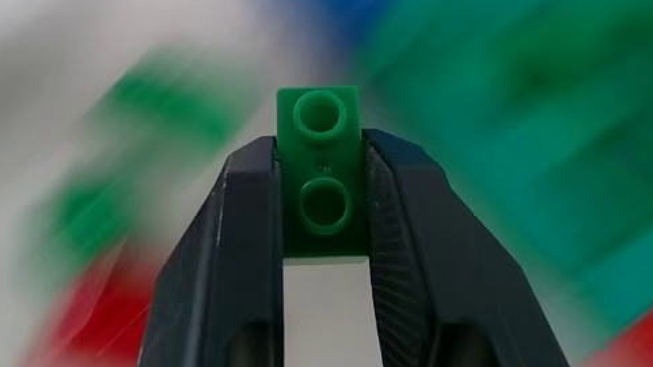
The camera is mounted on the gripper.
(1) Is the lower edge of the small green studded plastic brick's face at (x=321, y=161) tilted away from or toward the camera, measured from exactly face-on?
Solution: Toward the camera
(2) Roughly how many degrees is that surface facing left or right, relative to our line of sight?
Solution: Right by 4°
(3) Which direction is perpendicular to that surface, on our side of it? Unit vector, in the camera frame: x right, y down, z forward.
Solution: [0.08, -0.25, -0.96]
